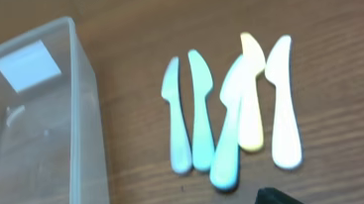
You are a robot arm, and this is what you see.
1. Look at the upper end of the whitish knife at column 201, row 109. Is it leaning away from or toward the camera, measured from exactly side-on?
away from the camera
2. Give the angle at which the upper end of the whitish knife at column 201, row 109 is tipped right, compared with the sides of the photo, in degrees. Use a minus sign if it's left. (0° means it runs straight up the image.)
-1
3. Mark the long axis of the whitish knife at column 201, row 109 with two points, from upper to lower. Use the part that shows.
column 200, row 49 and column 203, row 170
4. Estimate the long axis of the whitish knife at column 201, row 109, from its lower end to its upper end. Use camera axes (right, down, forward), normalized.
[0.03, -0.74, 0.68]
